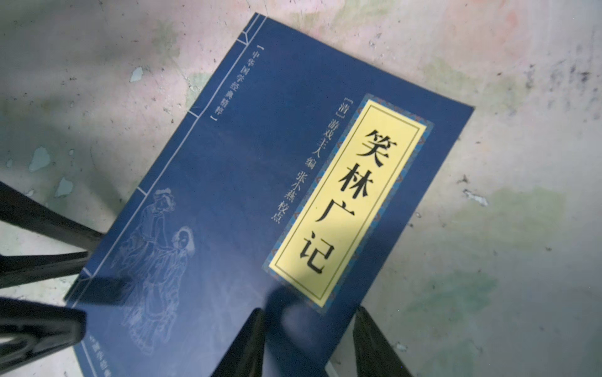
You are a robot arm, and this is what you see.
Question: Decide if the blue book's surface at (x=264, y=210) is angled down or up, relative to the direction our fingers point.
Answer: Up

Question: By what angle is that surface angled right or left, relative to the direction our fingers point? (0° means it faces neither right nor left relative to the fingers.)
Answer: 12° left

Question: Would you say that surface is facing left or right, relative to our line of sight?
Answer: Left

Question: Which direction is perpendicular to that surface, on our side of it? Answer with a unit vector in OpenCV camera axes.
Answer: (-0.17, -0.22, -0.96)

